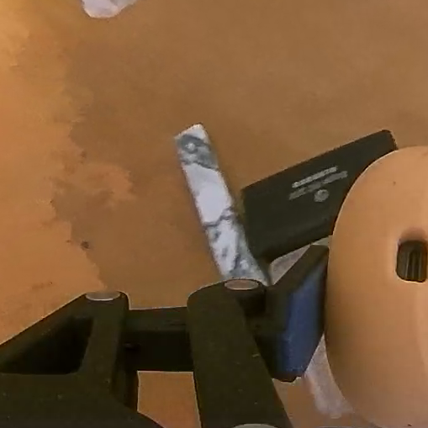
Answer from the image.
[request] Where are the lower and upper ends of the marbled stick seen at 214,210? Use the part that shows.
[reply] 245,291 and 186,127
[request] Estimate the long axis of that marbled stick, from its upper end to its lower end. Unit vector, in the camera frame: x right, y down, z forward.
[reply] [0.26, 0.74, -0.62]
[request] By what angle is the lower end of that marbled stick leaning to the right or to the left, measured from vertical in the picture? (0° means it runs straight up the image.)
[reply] 20° right
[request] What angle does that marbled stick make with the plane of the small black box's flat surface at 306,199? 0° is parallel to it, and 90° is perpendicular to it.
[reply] 3°
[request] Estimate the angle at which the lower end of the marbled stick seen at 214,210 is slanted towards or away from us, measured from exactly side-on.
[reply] 40° towards
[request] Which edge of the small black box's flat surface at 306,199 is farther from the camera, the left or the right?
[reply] left
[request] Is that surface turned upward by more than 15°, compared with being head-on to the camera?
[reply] yes
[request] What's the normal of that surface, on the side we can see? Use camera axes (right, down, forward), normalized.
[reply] [-0.46, -0.43, -0.78]
